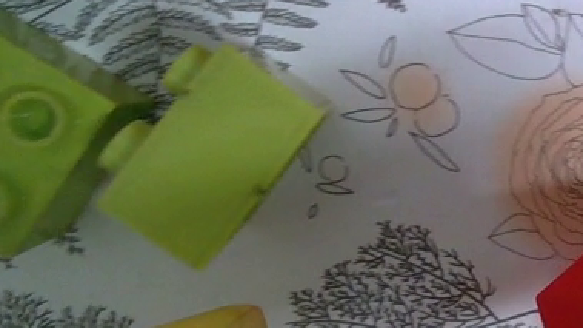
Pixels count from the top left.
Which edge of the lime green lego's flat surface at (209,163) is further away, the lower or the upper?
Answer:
Lower.
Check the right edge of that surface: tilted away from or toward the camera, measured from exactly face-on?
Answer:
Toward.
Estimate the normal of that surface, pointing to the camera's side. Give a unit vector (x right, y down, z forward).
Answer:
x=-0.15, y=0.14, z=-0.98
